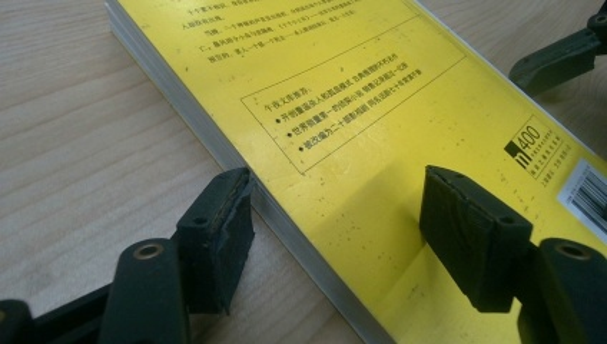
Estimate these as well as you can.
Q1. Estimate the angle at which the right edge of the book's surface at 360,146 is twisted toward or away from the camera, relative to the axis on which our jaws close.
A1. away from the camera by 16°

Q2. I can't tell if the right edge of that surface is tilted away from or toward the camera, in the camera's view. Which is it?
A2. away from the camera

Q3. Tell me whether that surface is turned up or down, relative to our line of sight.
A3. up

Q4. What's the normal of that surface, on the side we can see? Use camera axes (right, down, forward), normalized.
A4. x=0.27, y=-0.44, z=-0.86

